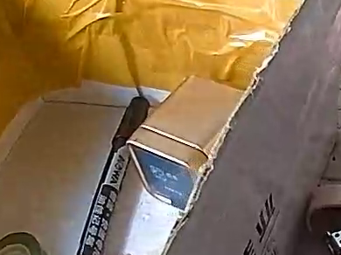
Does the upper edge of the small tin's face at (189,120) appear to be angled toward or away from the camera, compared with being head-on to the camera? away from the camera
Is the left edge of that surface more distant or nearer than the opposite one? more distant
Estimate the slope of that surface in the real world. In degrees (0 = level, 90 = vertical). 1°
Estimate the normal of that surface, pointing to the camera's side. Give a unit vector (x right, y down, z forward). x=-0.24, y=-0.70, z=-0.68
